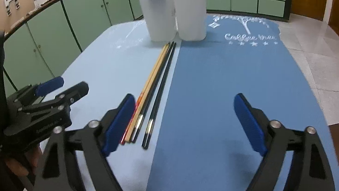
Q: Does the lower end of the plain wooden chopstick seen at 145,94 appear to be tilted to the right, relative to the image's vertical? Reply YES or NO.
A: NO
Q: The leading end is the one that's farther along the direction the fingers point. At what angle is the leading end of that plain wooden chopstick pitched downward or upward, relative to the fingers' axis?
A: Up by 23°
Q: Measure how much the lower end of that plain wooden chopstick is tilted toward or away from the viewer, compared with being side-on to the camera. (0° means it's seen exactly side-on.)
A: Toward by 38°
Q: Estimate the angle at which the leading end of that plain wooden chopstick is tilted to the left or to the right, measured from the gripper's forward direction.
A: Right by 10°
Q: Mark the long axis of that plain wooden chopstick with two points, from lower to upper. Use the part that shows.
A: 126,141 and 167,46
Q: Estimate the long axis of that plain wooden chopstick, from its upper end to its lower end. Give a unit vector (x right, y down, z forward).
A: [-0.23, 0.78, -0.58]
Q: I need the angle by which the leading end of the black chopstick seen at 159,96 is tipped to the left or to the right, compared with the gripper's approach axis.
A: Right by 7°
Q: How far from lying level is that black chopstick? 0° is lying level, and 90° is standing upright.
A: 2°
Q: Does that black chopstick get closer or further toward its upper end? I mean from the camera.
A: Further
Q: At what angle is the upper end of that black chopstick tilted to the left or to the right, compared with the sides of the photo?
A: Right by 17°
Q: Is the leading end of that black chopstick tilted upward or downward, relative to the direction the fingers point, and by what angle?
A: Up by 22°
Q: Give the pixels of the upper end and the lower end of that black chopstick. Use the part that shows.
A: 175,43 and 144,148
